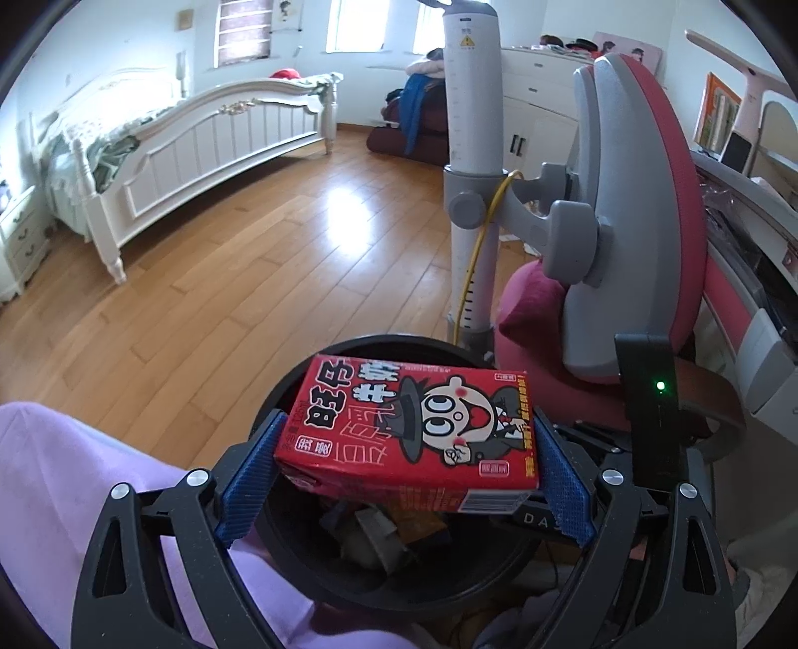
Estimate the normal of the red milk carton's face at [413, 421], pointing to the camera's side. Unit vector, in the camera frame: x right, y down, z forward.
(-0.03, -0.68, -0.73)

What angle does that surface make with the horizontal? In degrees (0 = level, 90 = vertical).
8°

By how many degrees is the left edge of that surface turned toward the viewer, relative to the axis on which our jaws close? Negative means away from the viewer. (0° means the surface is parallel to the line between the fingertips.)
-3

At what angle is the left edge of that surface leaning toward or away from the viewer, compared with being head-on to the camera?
0°

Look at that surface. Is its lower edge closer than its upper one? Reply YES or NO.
YES

